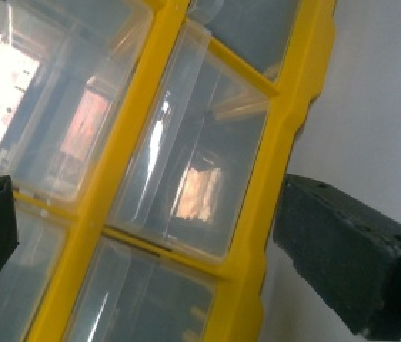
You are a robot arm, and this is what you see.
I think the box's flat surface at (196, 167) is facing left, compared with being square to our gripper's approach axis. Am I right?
no

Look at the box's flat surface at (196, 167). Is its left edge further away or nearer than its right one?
nearer

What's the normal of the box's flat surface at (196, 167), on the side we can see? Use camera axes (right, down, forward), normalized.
x=0.64, y=-0.04, z=-0.77

